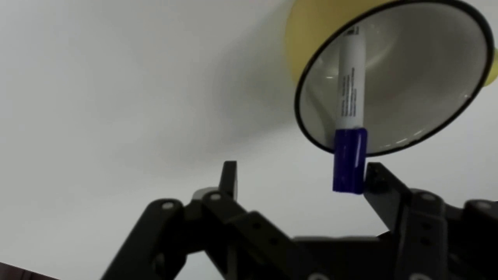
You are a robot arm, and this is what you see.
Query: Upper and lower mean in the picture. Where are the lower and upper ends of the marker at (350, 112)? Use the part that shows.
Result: (348, 193) and (352, 26)
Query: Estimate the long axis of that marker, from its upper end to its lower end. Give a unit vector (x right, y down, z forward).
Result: [-0.03, 1.00, -0.04]
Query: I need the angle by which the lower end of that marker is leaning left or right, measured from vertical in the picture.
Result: left by 1°
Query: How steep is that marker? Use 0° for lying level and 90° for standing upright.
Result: 46°
